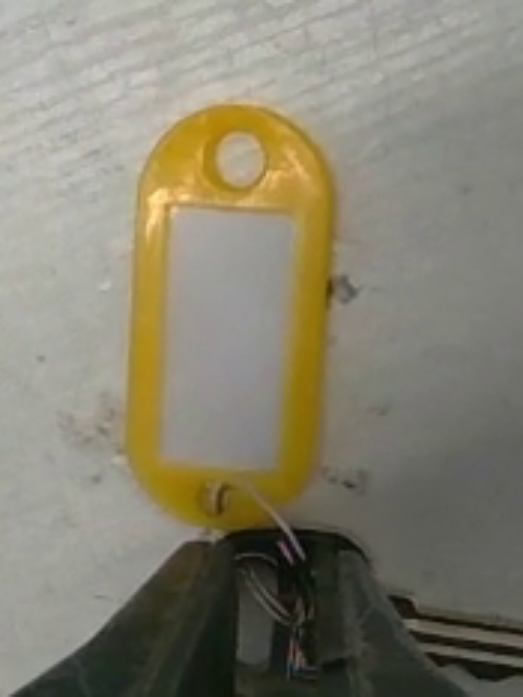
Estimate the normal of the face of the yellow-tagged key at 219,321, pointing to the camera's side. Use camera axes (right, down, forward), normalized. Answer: [-0.15, 0.16, -0.98]
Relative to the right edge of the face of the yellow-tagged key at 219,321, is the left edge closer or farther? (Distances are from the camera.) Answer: Farther.
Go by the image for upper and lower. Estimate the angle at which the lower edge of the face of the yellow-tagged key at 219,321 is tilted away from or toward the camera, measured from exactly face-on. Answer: Away by 8°.
